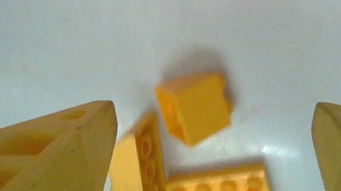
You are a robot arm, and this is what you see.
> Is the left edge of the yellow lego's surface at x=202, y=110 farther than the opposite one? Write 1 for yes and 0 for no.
0
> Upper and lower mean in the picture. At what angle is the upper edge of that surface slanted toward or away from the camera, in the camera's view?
Toward by 12°.
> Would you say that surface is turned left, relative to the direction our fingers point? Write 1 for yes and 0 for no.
0
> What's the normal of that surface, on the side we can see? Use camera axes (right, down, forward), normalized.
x=0.31, y=0.15, z=-0.94
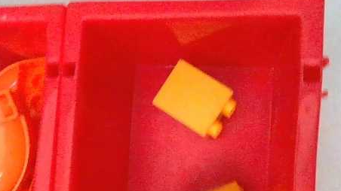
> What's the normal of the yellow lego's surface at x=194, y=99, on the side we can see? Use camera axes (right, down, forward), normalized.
x=-0.21, y=-0.18, z=-0.96
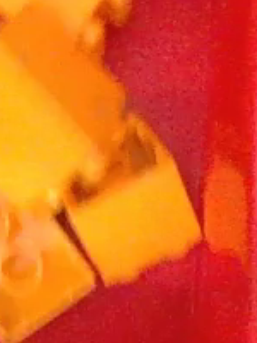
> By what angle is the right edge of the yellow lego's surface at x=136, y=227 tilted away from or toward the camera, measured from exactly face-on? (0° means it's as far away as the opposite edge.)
Away by 22°.
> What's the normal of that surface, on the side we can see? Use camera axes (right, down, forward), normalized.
x=0.33, y=0.41, z=-0.85
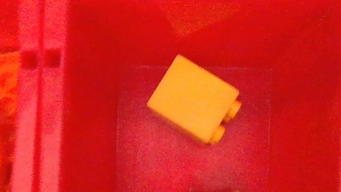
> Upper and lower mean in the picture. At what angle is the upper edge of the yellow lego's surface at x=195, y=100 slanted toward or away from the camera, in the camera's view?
Away by 12°.
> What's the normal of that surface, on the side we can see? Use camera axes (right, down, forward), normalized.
x=-0.06, y=-0.22, z=-0.97
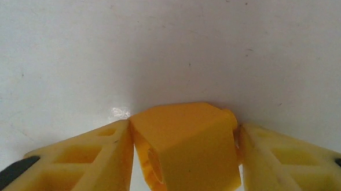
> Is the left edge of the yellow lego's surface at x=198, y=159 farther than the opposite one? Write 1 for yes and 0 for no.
0
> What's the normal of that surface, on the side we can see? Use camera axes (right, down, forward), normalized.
x=0.38, y=0.20, z=-0.90
